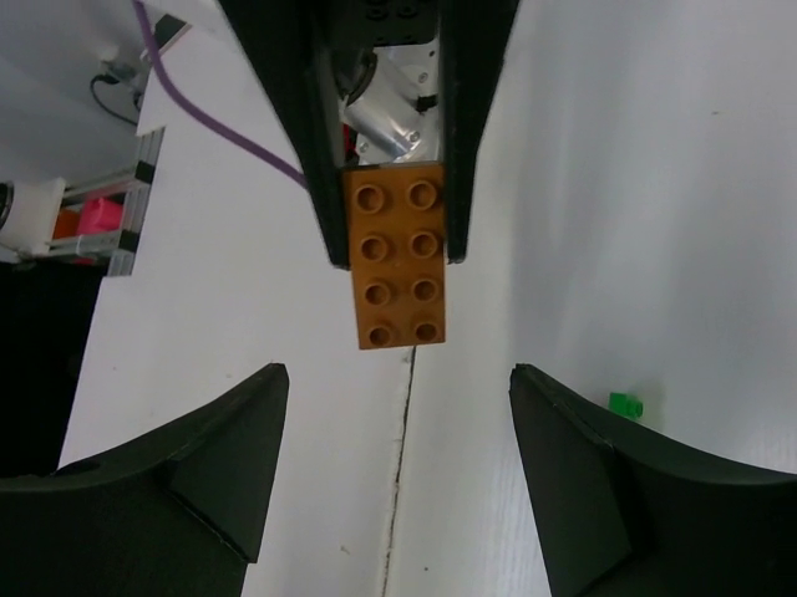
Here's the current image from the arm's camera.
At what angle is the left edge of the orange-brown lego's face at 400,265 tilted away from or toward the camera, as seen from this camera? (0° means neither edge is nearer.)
toward the camera by 3°
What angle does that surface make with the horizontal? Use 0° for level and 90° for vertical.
53°
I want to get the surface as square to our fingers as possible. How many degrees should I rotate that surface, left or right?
turn it left by 3°
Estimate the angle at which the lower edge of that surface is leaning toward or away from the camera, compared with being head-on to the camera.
away from the camera by 21°
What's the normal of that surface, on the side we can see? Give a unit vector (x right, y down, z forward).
(0.04, 0.43, -0.90)
